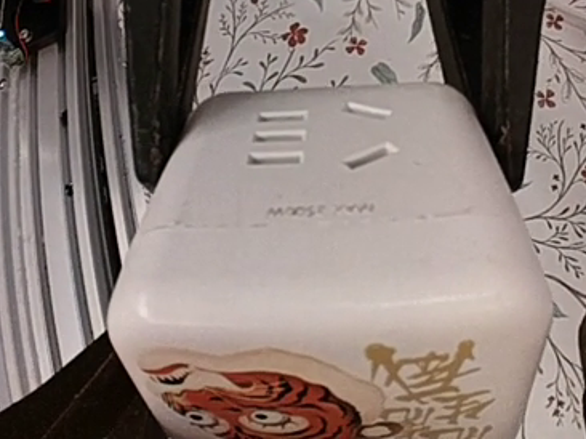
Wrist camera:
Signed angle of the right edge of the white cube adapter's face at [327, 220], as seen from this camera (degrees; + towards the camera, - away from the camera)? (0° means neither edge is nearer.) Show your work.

Normal (right, down, forward): [-0.10, -0.74, -0.67]
Result: 5

